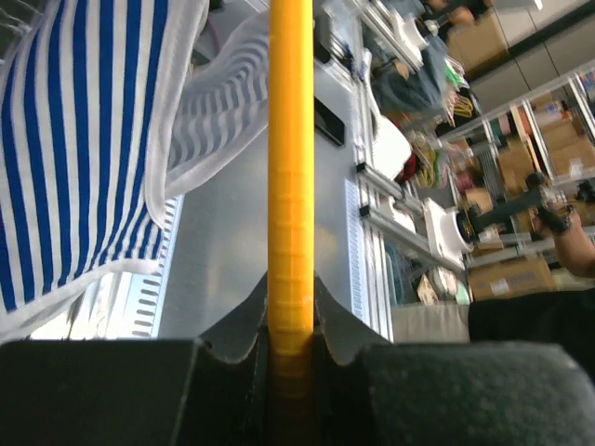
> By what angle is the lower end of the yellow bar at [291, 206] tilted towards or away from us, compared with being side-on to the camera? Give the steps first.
Ends: lower [291, 401]; upper [291, 0]
Axis, upper to lower (right, down, forward): [0.00, 1.00, -0.03]
Result: towards by 6°
